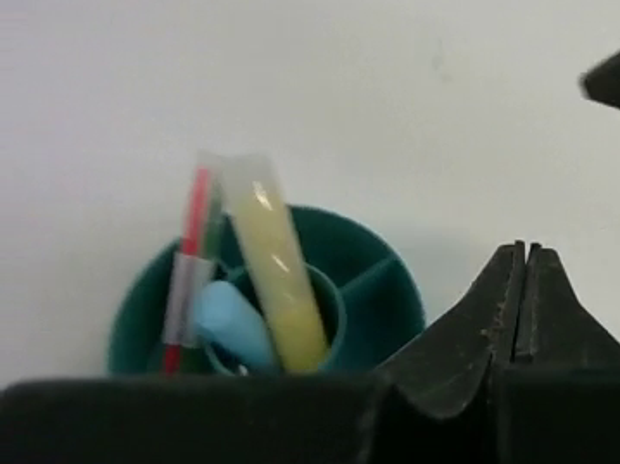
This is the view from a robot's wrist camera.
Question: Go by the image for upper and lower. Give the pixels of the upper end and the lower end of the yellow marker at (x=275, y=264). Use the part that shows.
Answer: (x=240, y=157) and (x=311, y=371)

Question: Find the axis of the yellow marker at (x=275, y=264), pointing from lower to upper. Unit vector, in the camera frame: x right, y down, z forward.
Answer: [-0.28, -0.92, -0.29]

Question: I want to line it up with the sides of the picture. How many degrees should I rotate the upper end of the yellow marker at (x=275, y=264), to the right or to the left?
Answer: Turn it right by 18°.

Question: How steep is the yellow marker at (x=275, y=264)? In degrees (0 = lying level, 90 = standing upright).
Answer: 42°.

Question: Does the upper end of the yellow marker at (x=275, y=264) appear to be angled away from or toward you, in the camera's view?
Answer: Toward.

